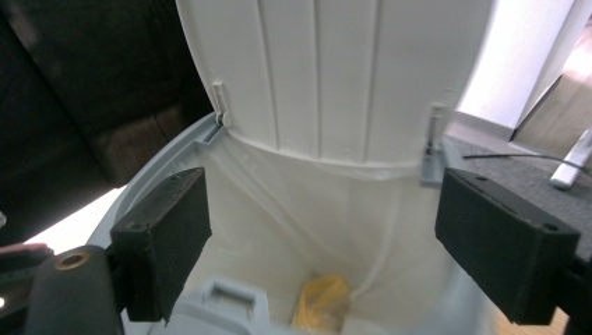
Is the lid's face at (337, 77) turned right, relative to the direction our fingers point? no
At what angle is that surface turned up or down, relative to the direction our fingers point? 24° down
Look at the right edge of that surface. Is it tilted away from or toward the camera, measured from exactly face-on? toward
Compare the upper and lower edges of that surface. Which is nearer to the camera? upper
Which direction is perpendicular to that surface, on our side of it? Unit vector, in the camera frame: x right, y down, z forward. (-0.33, 0.63, -0.70)
